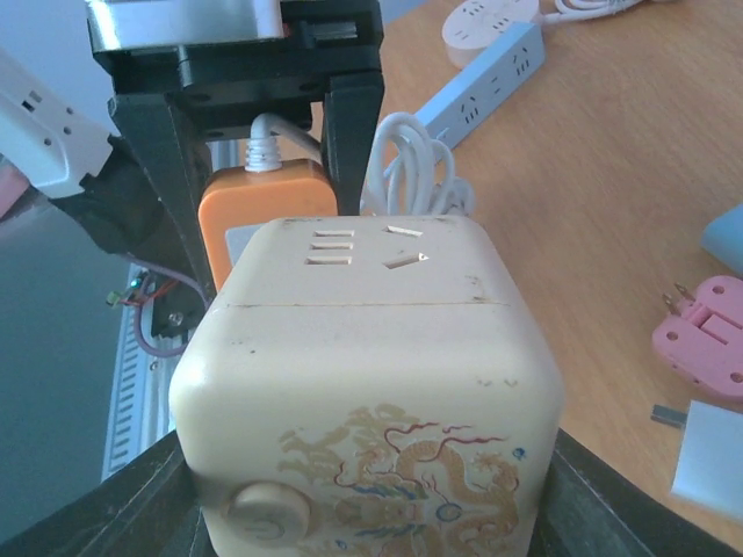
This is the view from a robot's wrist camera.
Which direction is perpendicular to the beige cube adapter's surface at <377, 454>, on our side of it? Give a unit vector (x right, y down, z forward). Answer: [0.00, 0.42, -0.91]
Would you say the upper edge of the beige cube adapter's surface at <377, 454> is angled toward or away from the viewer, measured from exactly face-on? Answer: toward
